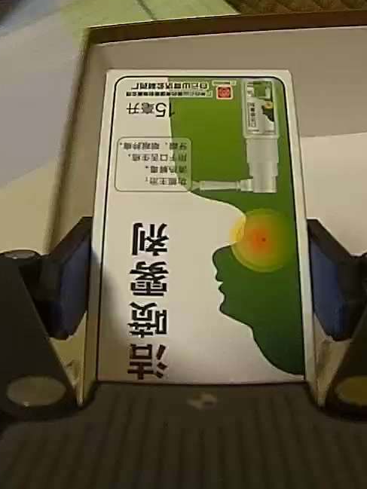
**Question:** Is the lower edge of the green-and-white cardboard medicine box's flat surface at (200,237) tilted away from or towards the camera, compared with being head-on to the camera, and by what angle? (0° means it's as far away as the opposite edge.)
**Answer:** 18 degrees towards.

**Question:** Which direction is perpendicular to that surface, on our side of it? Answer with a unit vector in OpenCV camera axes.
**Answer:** x=-0.02, y=-0.30, z=-0.95

